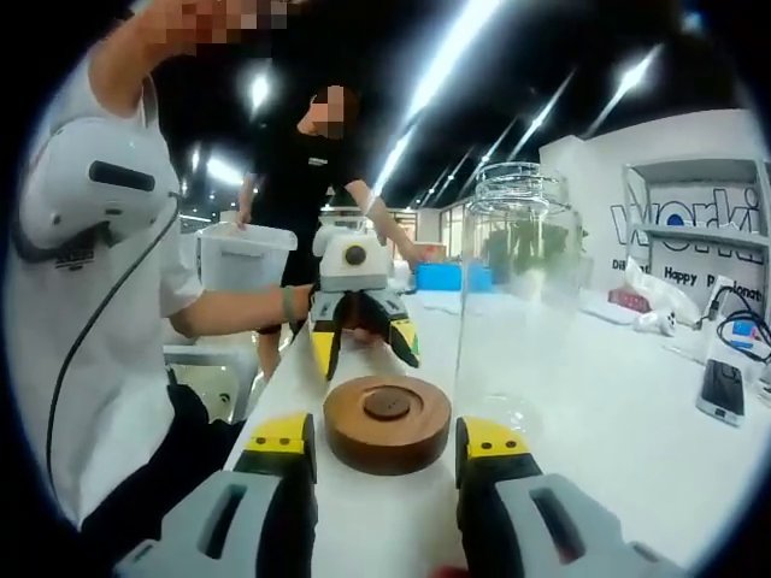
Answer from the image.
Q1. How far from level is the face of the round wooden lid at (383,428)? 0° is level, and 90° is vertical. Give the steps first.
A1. Normal (right, down, forward): (0.07, -0.94, -0.33)
Up: (0.04, -0.99, -0.15)
Result: 11°

